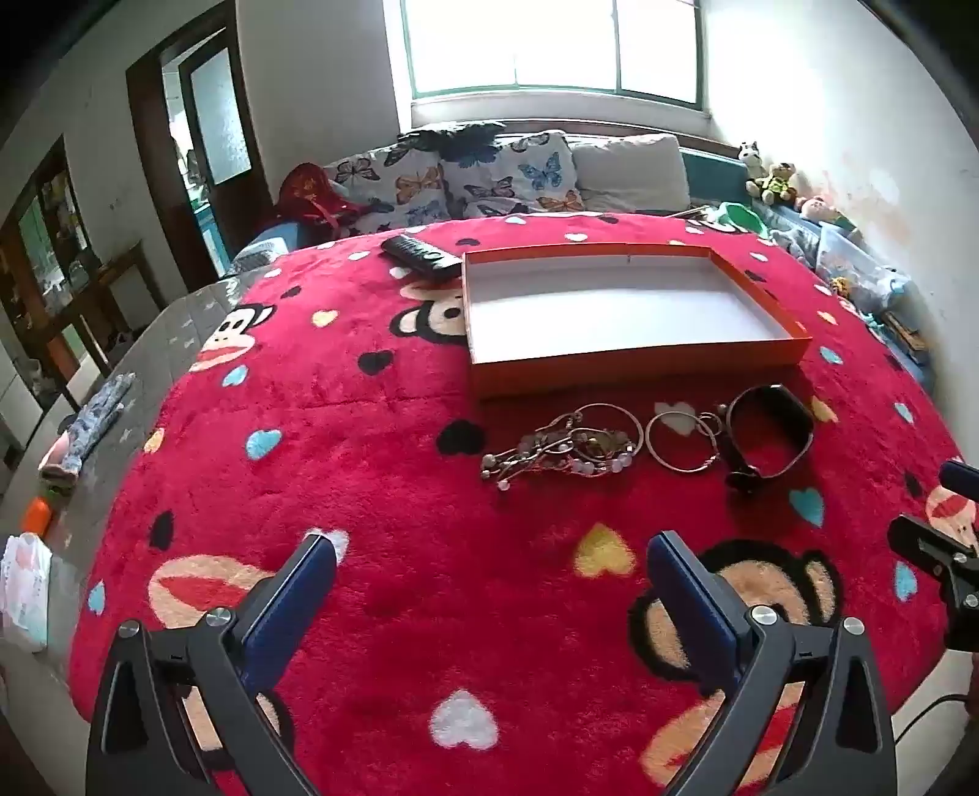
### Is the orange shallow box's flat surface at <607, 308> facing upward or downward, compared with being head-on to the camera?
upward

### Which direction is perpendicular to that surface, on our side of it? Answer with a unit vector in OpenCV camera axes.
[-0.08, -0.70, -0.71]

